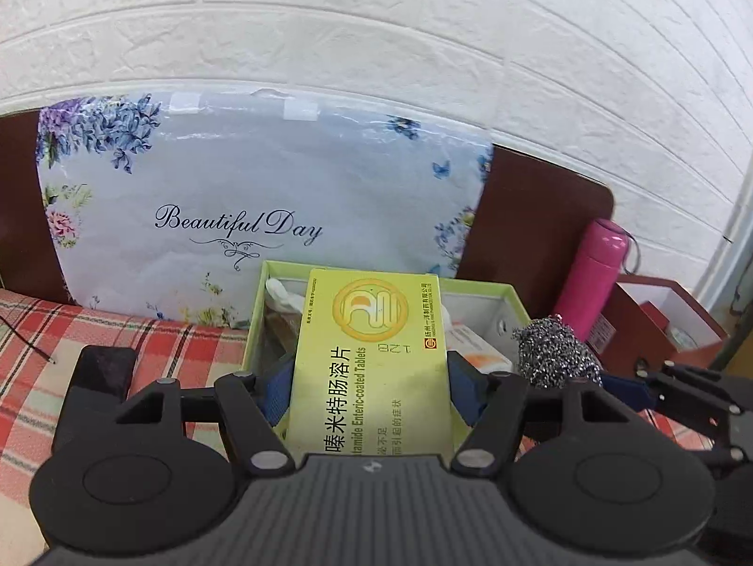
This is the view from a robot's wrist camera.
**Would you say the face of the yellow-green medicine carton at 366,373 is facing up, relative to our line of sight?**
yes

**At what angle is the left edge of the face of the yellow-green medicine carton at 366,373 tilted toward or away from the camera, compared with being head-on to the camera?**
toward the camera by 3 deg

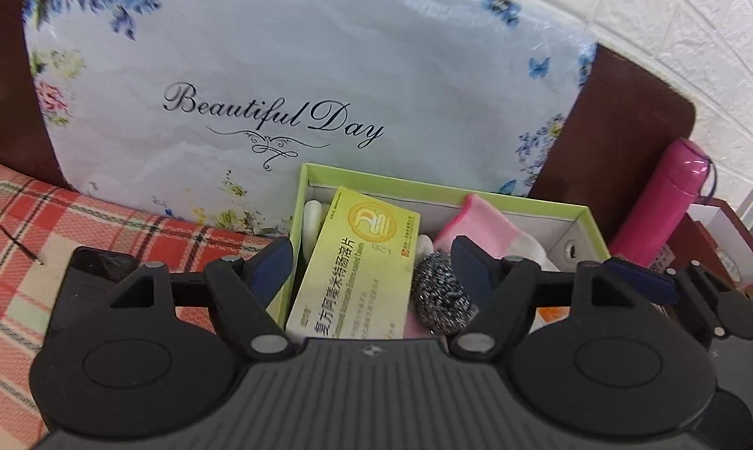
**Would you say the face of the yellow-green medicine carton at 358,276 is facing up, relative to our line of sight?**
yes

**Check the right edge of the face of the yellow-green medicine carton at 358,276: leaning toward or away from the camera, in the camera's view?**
away from the camera

